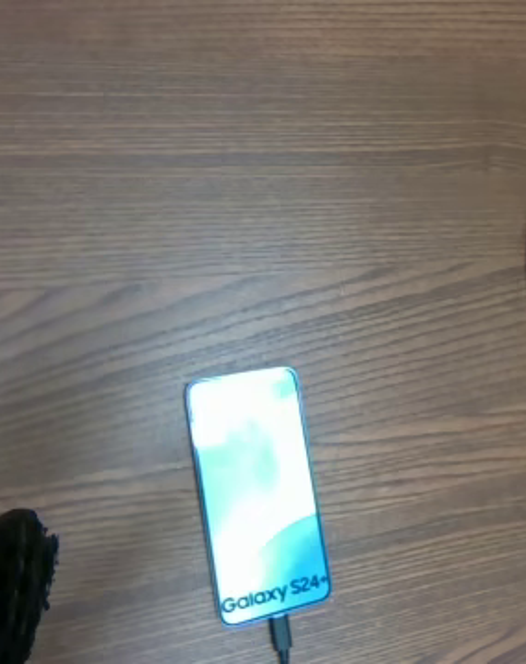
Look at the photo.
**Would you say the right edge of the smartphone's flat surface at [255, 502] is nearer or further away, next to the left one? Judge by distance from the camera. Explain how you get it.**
Normal (right, down, forward): [0.18, -0.16, -0.97]
Result: further away

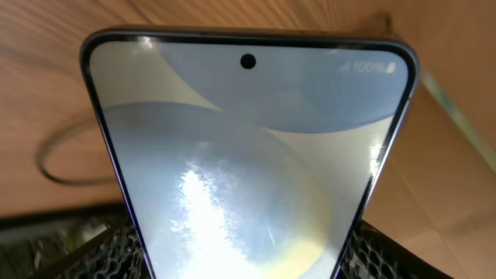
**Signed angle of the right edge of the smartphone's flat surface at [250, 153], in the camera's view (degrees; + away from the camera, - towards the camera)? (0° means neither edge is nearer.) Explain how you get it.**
Normal (right, down, forward): [-0.04, 0.49, -0.87]
Result: -2

